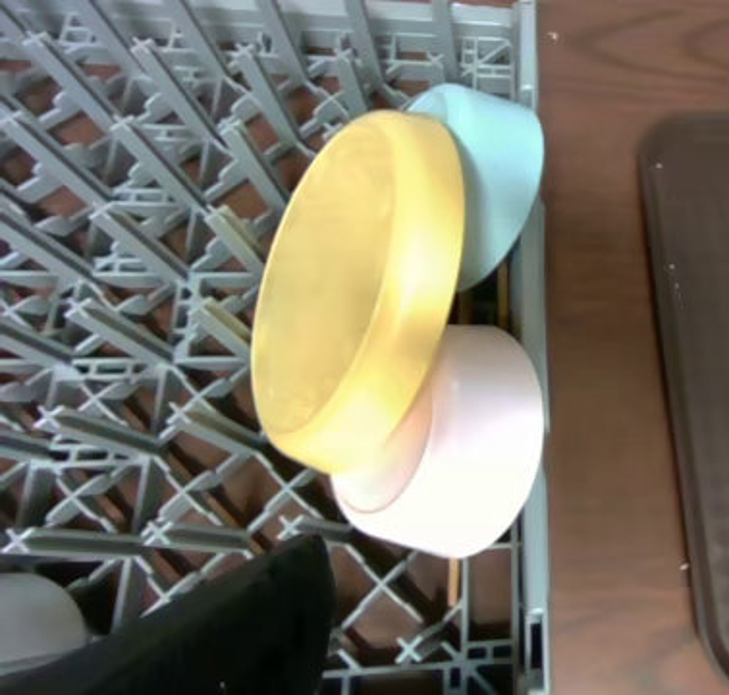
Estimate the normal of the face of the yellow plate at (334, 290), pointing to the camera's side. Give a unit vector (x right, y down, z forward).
[-0.89, -0.19, -0.42]
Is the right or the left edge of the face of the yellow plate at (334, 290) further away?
The left edge
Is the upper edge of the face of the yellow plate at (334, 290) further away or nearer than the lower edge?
Further away
